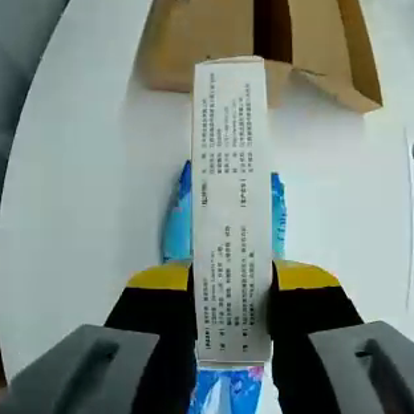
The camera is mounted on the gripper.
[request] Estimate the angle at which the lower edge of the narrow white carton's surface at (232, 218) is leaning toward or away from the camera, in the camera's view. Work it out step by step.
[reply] Normal (right, down, forward): (-0.13, 0.00, -0.99)
Result: Away from the camera by 2 degrees.
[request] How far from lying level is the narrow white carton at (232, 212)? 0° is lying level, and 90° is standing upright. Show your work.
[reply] Ends: upper (233, 57); lower (232, 364)
Axis, lower to upper (right, down, forward): (0.01, -1.00, 0.00)
Up: (0.07, -0.08, -0.99)
Result: 5 degrees.
